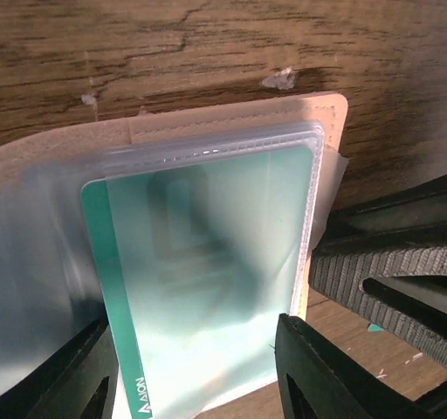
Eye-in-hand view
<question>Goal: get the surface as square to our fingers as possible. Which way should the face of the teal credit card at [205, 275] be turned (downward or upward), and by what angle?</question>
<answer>Turn it 3° up</answer>
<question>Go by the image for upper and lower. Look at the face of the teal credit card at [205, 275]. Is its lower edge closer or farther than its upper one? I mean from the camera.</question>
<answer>Farther</answer>
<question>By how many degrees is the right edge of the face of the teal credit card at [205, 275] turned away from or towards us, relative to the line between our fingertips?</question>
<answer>22° away</answer>
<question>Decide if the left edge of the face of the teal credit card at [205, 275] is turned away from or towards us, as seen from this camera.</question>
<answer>Towards</answer>
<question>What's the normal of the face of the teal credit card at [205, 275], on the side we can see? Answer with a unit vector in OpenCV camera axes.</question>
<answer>(0.43, 0.43, -0.79)</answer>
